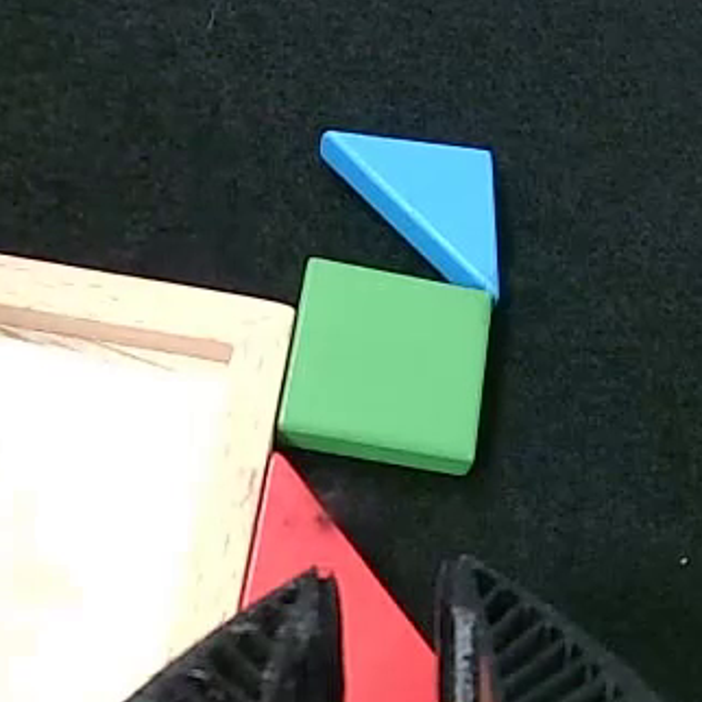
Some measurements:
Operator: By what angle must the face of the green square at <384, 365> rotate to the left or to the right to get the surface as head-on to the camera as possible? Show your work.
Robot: Normal (right, down, forward): (0.06, -0.46, -0.89)
Result: Turn it 6° left.
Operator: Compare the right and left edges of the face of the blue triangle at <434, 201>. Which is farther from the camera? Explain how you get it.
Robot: Normal (right, down, forward): (0.10, -0.43, -0.90)
Result: Right.
